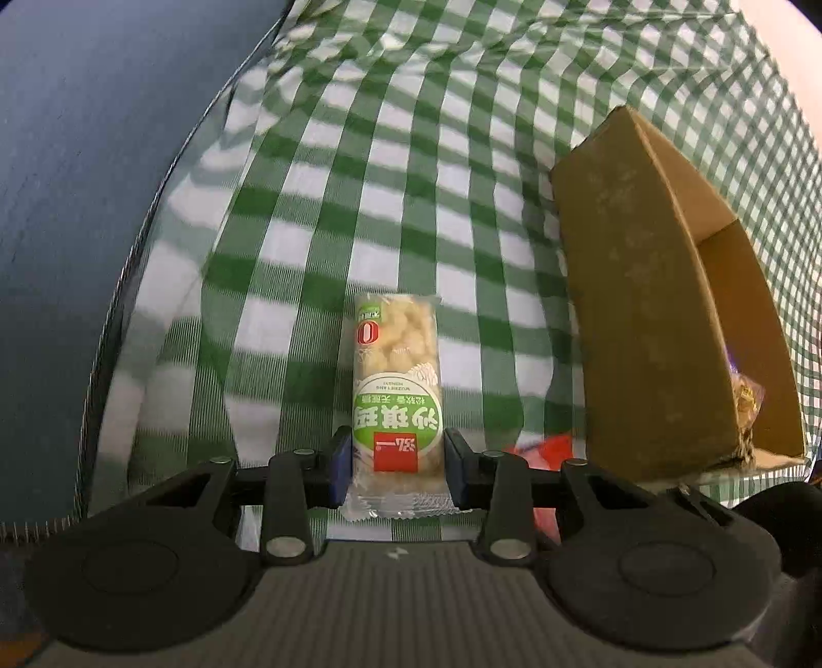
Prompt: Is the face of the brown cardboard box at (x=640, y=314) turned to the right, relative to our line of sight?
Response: No

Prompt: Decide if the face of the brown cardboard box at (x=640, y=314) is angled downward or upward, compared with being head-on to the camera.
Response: Up

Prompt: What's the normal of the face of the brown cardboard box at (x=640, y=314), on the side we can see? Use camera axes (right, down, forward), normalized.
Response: [-0.92, -0.23, -0.32]

